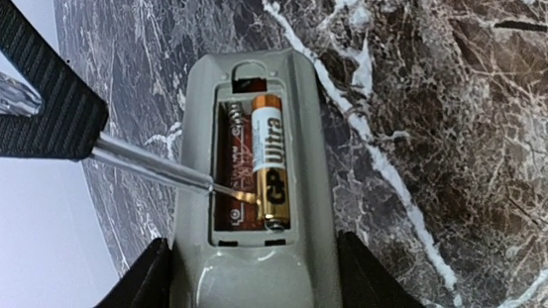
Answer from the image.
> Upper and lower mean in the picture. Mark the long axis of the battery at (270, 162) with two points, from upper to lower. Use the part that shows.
(265, 94) and (275, 230)
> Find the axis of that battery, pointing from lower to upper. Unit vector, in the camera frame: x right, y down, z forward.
[-0.08, -0.91, 0.41]
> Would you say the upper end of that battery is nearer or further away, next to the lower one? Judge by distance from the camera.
further away
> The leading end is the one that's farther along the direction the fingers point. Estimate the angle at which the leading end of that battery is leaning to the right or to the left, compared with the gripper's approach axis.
left by 2 degrees
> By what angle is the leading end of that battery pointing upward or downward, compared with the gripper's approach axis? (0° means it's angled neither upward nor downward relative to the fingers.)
up by 28 degrees
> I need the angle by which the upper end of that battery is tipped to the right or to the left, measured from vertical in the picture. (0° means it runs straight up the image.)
left by 4 degrees
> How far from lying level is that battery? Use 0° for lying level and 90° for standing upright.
28 degrees
